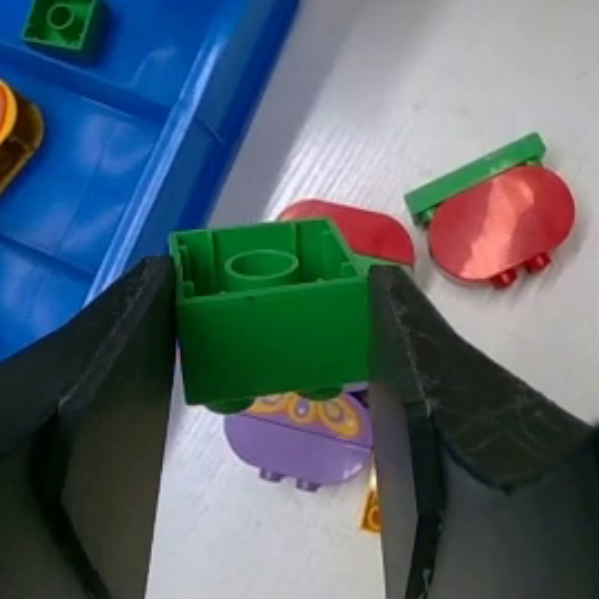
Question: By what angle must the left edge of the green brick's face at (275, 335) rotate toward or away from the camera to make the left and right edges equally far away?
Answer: Turn it away from the camera by 9°.

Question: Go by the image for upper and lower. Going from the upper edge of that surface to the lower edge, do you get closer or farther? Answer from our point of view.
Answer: Farther.

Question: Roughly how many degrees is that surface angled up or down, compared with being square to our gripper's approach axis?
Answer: Up by 32°.

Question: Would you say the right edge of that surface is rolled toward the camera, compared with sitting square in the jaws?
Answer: No.

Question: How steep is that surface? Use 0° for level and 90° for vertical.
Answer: 35°.

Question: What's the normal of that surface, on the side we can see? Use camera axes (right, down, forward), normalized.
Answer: x=0.17, y=0.43, z=-0.89

